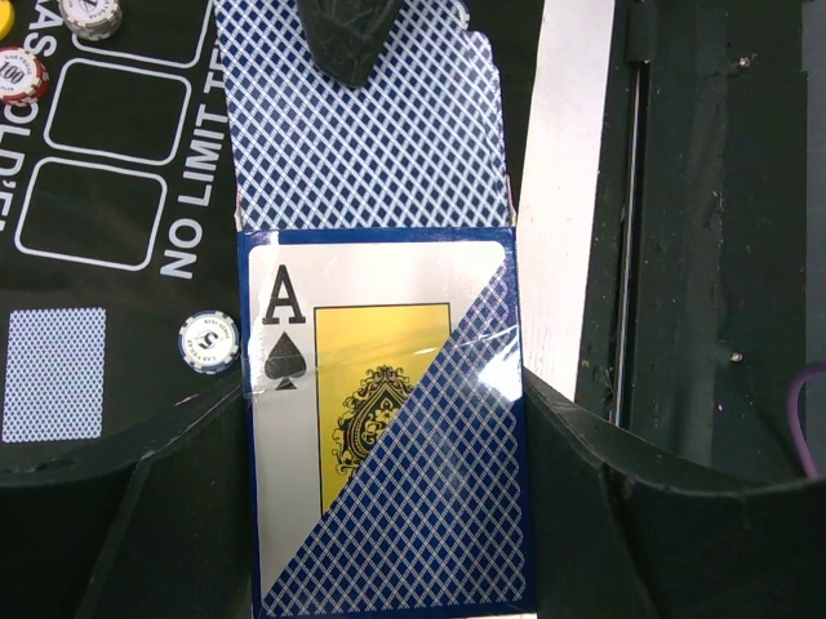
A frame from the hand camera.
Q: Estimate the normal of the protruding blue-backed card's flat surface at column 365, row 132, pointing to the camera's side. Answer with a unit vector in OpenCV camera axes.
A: x=0.14, y=-0.13, z=-0.98
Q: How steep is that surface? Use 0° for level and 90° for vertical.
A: 4°
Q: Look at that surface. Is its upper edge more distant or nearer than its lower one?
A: More distant
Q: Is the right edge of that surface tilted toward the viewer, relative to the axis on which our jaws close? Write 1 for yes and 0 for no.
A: 0
